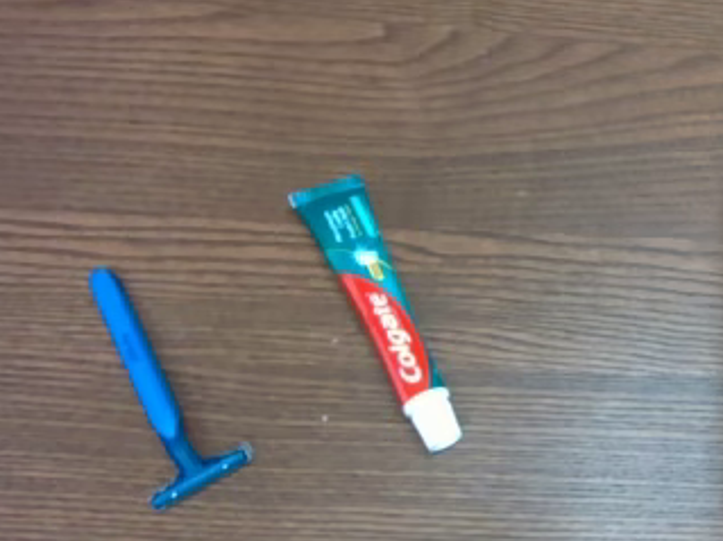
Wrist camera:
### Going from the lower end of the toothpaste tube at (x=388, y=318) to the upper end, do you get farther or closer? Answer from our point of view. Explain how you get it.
Ends: upper (x=326, y=182); lower (x=447, y=447)
Axis, lower to upper (right, down, forward): [-0.33, -0.80, 0.50]
Result: farther

